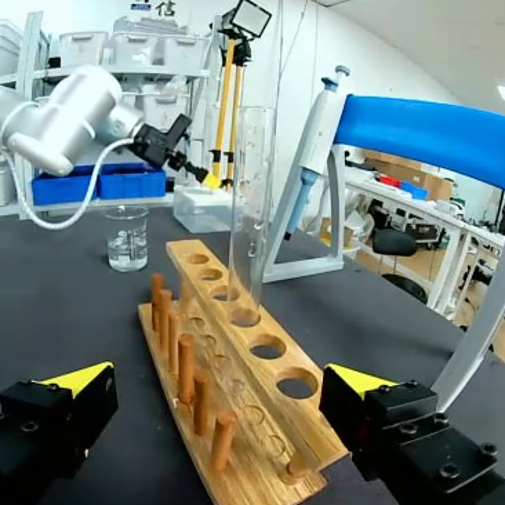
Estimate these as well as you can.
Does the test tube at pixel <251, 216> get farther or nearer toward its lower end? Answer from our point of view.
farther
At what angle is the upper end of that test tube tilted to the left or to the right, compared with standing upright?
to the left by 2°
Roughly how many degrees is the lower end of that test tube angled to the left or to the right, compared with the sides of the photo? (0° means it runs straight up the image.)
to the left by 4°
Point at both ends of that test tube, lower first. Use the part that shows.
<242, 326> and <257, 107>
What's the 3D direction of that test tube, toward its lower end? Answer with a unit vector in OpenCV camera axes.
(-0.08, 0.91, 0.40)
